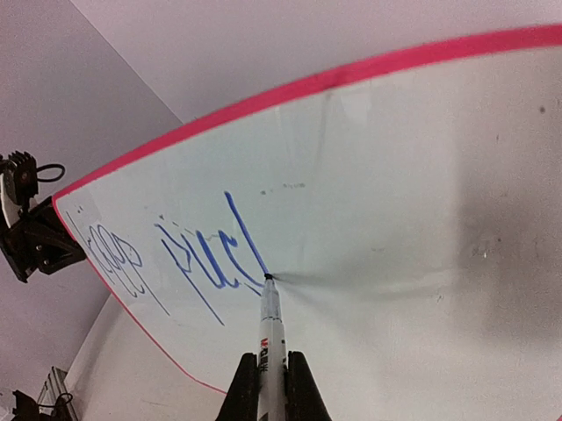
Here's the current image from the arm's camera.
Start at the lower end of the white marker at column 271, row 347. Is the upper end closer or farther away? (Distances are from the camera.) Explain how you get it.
Ends: upper column 269, row 274; lower column 274, row 420
Axis, lower to upper (right, down, forward): x=-0.05, y=-0.15, z=0.99
Result: Farther away.

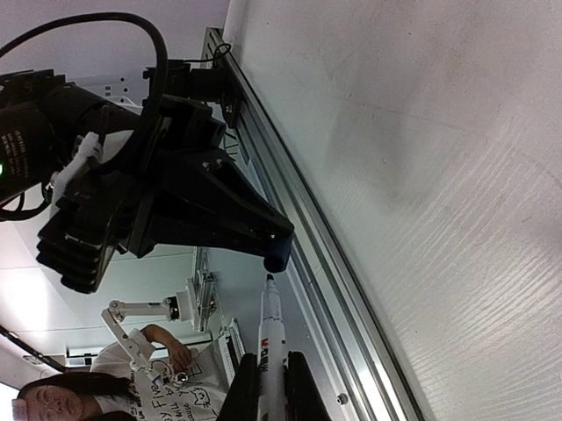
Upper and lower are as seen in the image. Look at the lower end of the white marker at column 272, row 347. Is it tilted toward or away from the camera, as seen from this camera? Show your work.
Ends: lower column 273, row 420; upper column 272, row 274
Axis, upper to lower (right, down, forward): x=0.03, y=0.30, z=-0.95
Result: Toward.

